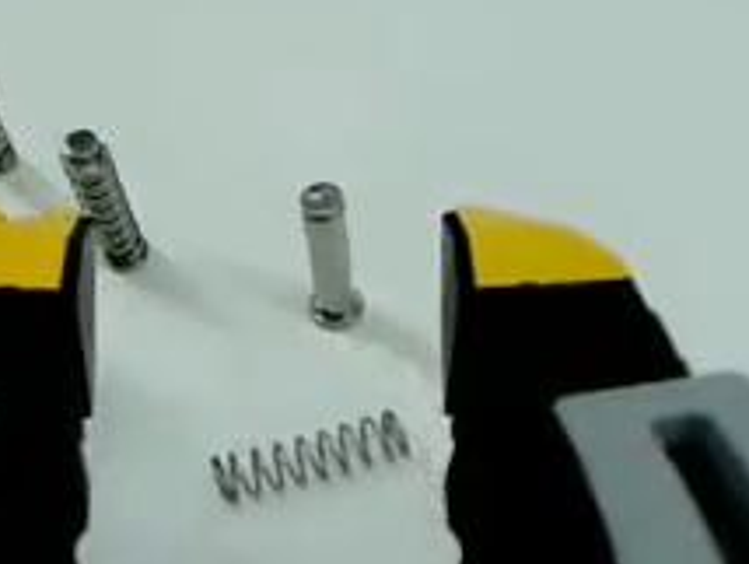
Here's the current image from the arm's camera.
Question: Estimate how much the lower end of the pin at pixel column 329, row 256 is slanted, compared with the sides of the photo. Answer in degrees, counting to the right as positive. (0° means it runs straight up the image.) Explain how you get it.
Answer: Ends: lower column 337, row 328; upper column 320, row 182
Result: 7

